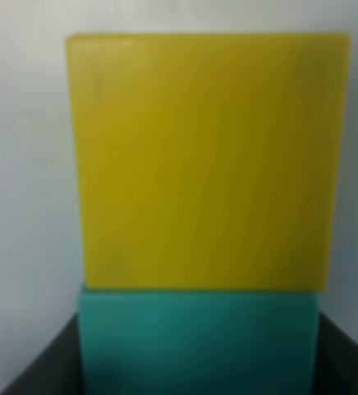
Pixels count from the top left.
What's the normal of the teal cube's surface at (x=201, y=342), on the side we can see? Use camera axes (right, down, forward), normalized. (0.01, 0.32, -0.95)
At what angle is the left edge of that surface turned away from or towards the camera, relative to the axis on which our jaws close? 2 degrees away.
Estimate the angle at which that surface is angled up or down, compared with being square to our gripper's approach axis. 4 degrees up.
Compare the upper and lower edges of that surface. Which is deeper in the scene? Lower.
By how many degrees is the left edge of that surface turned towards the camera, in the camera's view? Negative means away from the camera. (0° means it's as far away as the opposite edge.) 3
